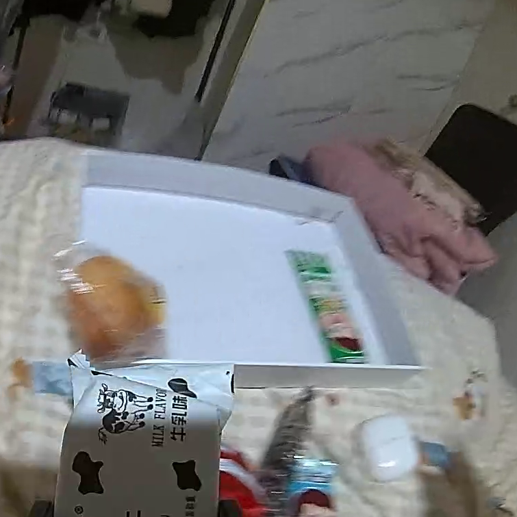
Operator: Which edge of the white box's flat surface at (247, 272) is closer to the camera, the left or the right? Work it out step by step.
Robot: Normal (right, down, forward): x=0.40, y=-0.63, z=-0.67
Result: Left.
